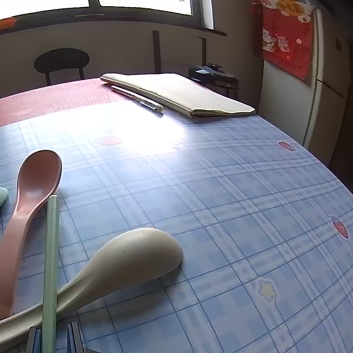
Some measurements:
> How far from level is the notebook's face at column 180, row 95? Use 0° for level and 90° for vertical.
3 degrees
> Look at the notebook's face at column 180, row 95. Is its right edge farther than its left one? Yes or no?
Yes
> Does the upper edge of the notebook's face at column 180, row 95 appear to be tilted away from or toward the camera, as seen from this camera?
Away from the camera
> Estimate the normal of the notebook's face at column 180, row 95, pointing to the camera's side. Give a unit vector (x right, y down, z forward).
[0.20, -0.84, -0.50]
